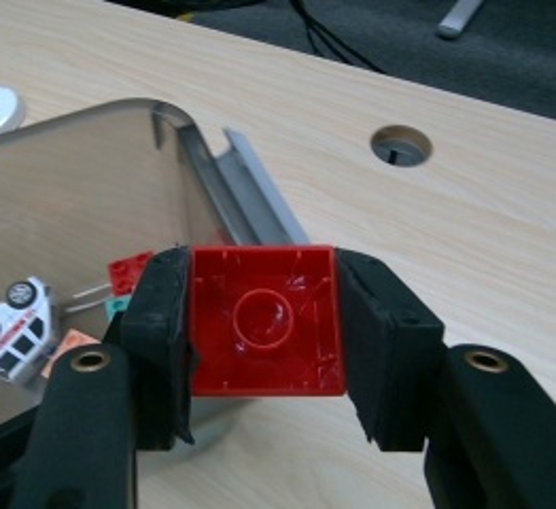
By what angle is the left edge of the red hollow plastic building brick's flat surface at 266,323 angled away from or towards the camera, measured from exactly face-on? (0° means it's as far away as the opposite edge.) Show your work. Normal (right, down, forward): (0.03, -0.37, -0.93)
Result: 0°
